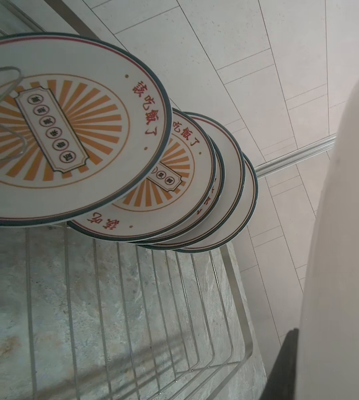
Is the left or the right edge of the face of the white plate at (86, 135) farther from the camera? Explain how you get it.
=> Normal (right, down, forward): x=-0.24, y=-0.37, z=-0.90
Result: The left edge
